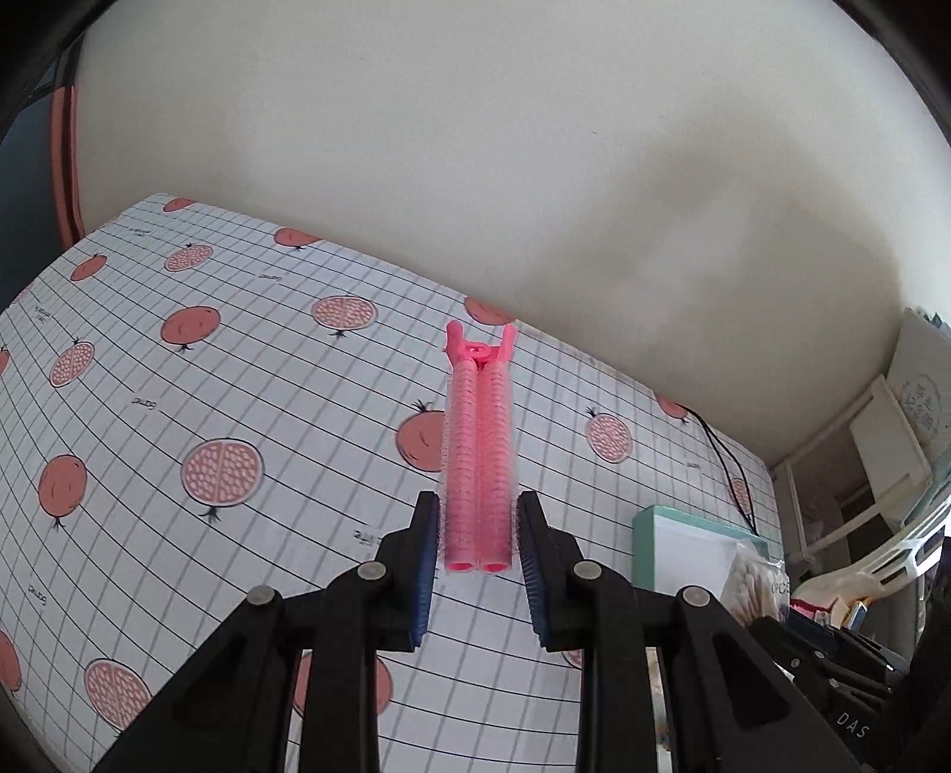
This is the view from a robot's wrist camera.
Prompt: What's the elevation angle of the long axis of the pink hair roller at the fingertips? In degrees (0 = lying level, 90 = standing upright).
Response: 1°

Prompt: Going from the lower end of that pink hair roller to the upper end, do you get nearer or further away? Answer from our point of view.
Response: further away

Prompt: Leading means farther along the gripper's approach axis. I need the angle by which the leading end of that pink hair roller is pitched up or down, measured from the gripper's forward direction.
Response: 37° up

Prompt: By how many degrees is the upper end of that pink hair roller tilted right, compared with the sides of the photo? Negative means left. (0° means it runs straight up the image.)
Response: 2

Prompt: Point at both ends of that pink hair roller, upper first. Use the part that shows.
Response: (481, 320) and (474, 572)

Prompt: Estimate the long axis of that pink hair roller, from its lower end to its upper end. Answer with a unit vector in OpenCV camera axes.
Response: x=0.03, y=-0.76, z=0.65

